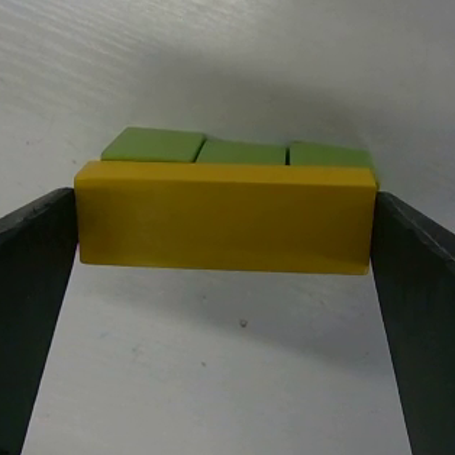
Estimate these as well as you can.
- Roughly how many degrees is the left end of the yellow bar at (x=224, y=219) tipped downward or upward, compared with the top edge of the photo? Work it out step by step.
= Ends: left (x=73, y=206); right (x=374, y=231)
Result: up by 5°
